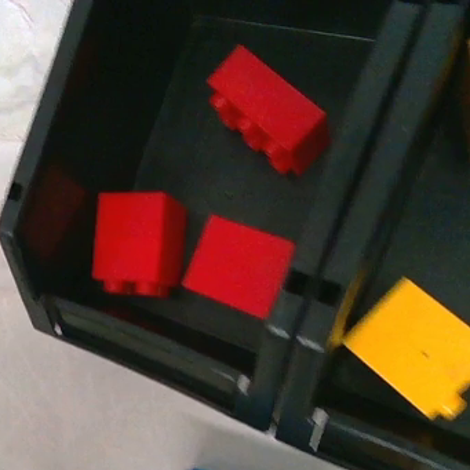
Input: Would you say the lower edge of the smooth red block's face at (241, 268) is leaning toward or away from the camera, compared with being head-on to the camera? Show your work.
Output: Normal (right, down, forward): x=-0.23, y=-0.23, z=-0.95
Result: toward
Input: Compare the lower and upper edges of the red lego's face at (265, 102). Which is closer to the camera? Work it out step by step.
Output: Normal (right, down, forward): x=-0.23, y=-0.21, z=-0.95
Result: lower
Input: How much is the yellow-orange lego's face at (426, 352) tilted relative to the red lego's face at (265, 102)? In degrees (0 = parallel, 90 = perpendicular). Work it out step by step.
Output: Normal (right, down, forward): x=-0.20, y=-0.23, z=-0.95
Other normal: x=-0.23, y=-0.21, z=-0.95
Result: 2°
